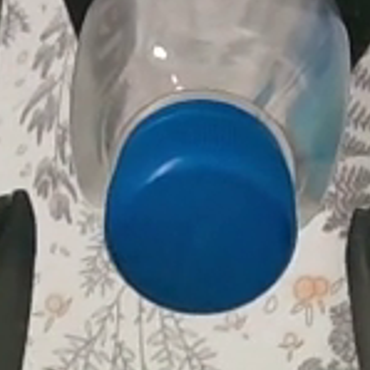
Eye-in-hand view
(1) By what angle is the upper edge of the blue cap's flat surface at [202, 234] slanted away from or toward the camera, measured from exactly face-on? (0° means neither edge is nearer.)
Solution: 26 deg toward
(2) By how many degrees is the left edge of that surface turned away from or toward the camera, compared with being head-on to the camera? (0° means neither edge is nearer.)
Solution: 0 deg
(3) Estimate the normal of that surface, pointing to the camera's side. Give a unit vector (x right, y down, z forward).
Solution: (-0.02, 0.39, -0.92)
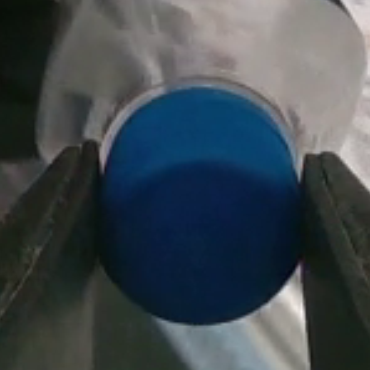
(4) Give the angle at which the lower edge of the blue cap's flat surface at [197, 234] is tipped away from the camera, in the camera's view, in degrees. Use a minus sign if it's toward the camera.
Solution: 25
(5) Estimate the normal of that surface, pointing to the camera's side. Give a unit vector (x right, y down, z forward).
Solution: (0.06, 0.37, -0.93)
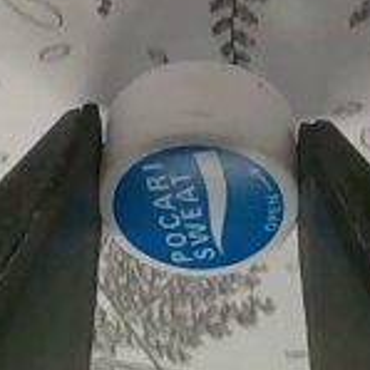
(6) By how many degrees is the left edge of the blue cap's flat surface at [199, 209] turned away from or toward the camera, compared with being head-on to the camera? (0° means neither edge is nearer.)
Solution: 2 deg away
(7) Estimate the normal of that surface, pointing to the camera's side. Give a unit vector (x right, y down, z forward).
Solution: (-0.04, 0.65, -0.76)
